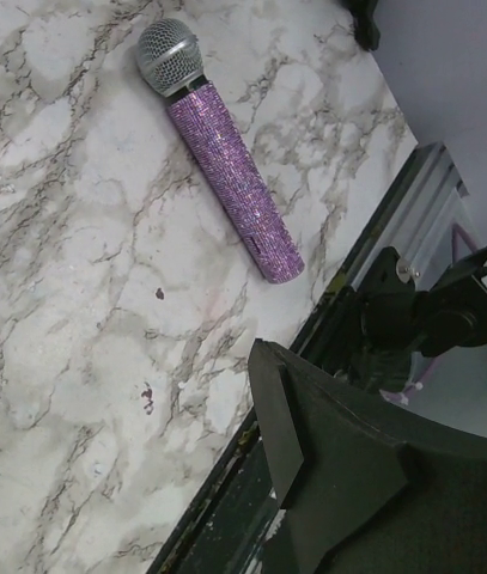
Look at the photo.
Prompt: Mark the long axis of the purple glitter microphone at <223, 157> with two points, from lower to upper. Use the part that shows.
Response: <290, 279> and <150, 26>

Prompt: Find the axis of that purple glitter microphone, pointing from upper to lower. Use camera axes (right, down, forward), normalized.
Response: x=0.46, y=0.79, z=0.40

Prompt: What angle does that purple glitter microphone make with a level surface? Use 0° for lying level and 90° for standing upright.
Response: 2°.

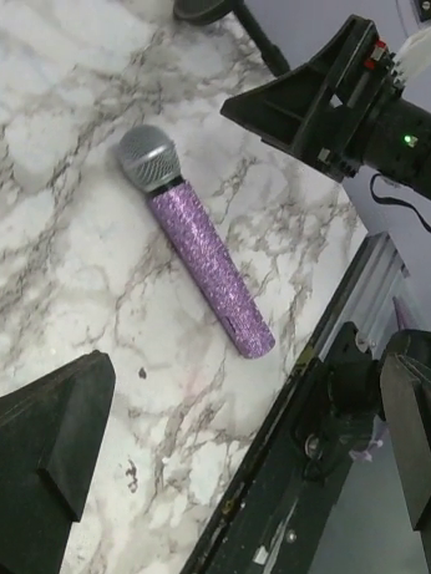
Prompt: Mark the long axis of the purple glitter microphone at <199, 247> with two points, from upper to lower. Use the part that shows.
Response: <129, 130> and <263, 354>

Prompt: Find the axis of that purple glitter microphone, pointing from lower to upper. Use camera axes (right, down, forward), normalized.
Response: x=-0.49, y=-0.82, z=-0.30

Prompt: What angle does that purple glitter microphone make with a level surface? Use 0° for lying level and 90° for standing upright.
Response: 4°.

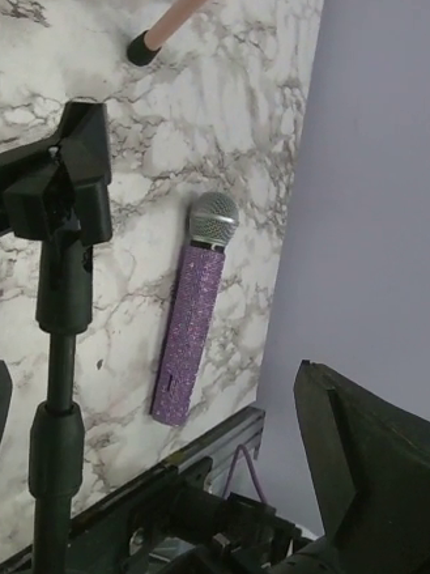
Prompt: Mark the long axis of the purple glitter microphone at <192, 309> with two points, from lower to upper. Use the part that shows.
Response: <168, 424> and <217, 192>

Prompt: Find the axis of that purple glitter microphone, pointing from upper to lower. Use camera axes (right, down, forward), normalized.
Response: x=-0.21, y=0.98, z=0.06

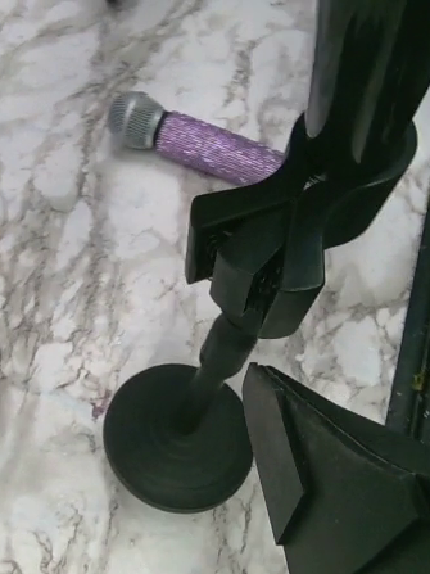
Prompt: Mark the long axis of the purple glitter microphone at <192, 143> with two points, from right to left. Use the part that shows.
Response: <275, 176> and <109, 110>

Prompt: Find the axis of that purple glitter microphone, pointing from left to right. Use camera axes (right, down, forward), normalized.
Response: x=0.92, y=0.40, z=0.03

